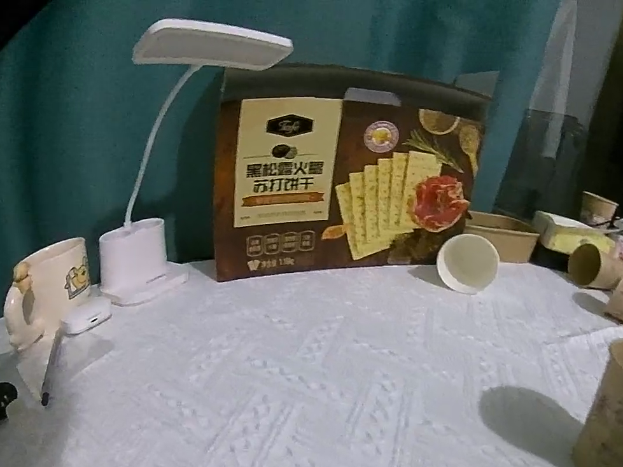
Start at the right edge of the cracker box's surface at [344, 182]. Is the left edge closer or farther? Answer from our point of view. closer
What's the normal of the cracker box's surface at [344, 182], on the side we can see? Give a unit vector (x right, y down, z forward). x=0.23, y=0.24, z=-0.94
